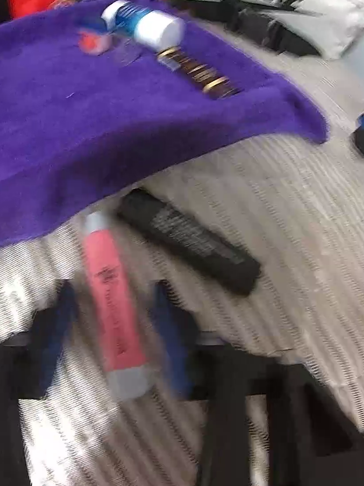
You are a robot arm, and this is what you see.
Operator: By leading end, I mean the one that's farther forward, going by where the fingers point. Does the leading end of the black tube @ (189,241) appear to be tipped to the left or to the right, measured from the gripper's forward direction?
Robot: to the left
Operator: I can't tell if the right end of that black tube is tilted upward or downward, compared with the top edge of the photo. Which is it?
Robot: downward
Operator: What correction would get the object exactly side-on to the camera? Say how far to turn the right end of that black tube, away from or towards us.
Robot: turn it 2° towards us
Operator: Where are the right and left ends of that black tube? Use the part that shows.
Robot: (257,284) and (121,199)
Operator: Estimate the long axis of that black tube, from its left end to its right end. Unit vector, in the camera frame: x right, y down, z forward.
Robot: (0.85, 0.53, 0.00)
